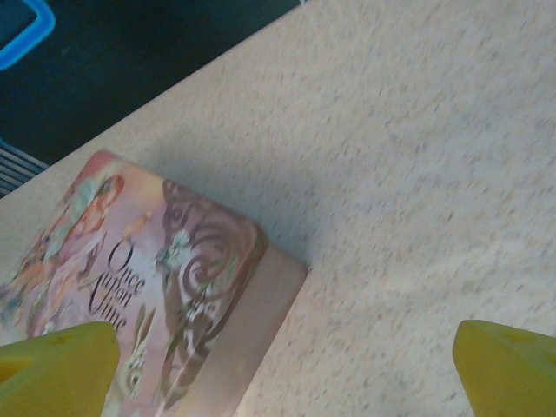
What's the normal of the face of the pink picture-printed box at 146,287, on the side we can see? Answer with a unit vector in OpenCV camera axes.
[-0.46, -0.41, -0.79]
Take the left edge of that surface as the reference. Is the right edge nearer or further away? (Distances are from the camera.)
nearer
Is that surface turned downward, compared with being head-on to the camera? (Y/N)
N
